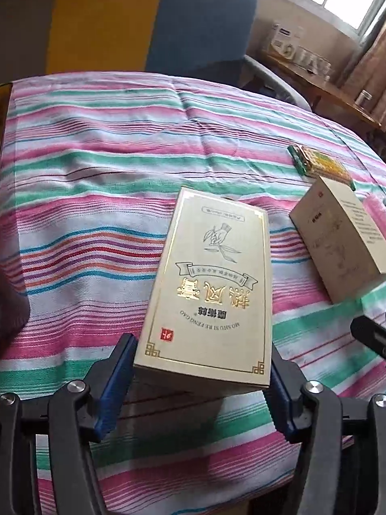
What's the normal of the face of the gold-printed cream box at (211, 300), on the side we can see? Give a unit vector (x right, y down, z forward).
x=0.14, y=-0.55, z=-0.82
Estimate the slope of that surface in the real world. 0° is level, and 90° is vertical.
6 degrees.
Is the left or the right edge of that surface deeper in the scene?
Right.
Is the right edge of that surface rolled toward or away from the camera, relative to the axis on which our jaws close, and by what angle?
Away by 8 degrees.
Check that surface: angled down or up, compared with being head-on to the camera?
Up.
